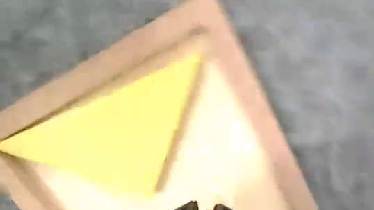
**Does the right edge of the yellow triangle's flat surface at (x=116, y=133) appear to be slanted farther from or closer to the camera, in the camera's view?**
Closer.

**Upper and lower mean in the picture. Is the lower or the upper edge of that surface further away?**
Lower.

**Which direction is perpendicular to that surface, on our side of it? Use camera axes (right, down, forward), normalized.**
[-0.07, 0.10, -0.99]

